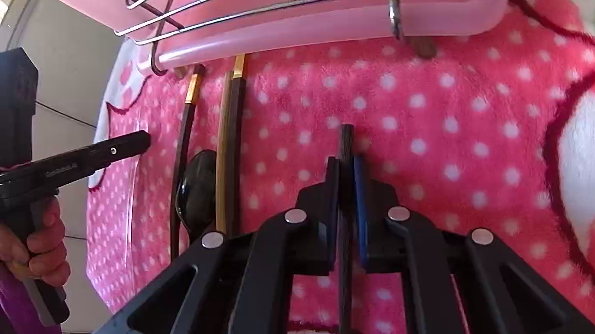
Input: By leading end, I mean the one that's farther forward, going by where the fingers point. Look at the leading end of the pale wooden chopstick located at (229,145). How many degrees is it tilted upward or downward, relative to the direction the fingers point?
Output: up by 54°
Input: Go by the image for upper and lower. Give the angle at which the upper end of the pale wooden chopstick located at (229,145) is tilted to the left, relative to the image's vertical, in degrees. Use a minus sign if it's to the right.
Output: -4
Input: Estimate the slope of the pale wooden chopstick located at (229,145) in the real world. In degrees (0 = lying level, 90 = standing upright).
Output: 1°
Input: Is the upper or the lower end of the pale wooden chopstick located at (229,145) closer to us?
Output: lower
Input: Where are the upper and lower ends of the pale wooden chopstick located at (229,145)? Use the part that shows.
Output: (240,54) and (227,236)
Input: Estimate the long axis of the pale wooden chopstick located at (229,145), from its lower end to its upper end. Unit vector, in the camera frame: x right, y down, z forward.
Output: [0.01, -0.99, 0.11]
